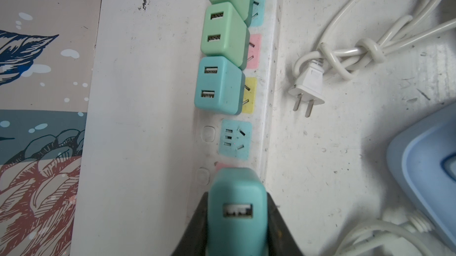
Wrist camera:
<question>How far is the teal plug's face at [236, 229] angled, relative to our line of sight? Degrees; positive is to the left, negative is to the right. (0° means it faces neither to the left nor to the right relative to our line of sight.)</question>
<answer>0</answer>
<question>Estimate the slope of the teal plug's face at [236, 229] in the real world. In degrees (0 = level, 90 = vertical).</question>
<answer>24 degrees</answer>
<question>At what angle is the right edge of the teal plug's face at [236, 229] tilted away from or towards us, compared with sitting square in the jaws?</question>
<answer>towards by 1 degree</answer>
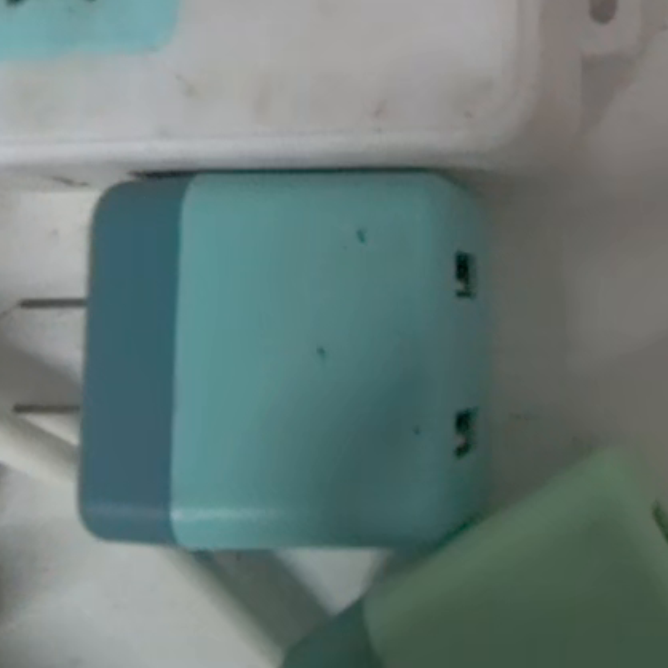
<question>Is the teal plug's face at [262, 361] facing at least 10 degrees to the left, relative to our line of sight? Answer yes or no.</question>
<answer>yes</answer>
